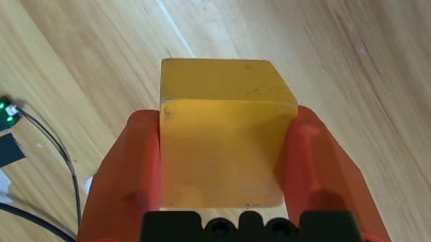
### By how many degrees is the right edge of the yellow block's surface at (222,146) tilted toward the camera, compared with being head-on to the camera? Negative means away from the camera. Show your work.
Normal (right, down, forward): x=0.07, y=0.52, z=-0.85
Result: -6

